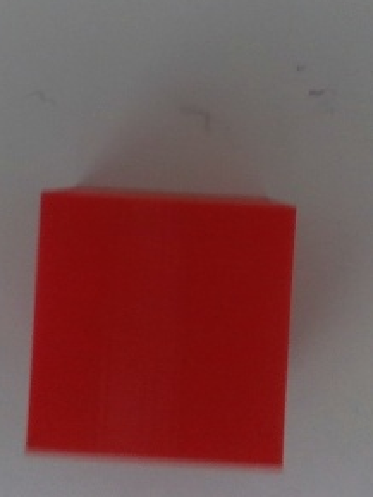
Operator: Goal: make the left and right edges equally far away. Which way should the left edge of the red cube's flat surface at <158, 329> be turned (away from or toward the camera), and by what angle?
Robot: turn it 2 deg away from the camera
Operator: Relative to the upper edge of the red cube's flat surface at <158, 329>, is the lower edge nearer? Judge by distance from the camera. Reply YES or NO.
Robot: NO
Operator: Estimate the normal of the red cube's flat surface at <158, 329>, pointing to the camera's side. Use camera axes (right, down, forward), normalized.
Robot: x=0.06, y=0.13, z=-0.99
